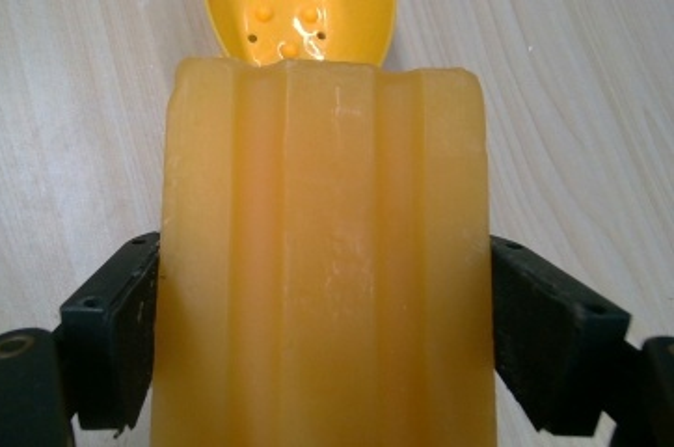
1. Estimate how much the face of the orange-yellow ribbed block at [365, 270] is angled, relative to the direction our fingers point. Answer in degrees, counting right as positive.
4
